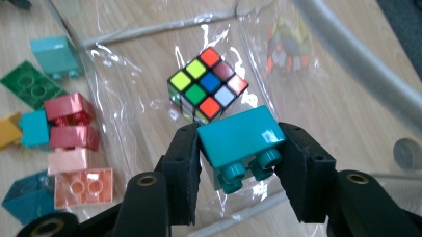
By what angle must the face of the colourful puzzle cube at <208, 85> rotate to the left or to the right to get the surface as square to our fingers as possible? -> turn it 12° left
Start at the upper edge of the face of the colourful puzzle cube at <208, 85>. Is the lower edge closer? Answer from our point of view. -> yes
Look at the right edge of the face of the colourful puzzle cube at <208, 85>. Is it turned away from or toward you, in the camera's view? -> away
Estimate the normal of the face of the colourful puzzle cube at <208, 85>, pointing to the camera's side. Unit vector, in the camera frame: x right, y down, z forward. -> x=0.14, y=-0.23, z=-0.96
